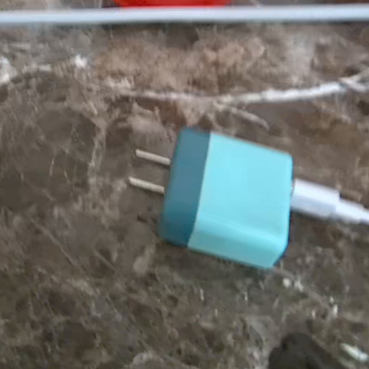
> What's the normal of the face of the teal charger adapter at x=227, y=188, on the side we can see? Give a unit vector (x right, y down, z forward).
[0.16, -0.44, -0.89]
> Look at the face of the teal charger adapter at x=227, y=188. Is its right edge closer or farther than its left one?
Farther
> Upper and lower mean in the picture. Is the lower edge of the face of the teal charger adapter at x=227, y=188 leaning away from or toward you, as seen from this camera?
Toward
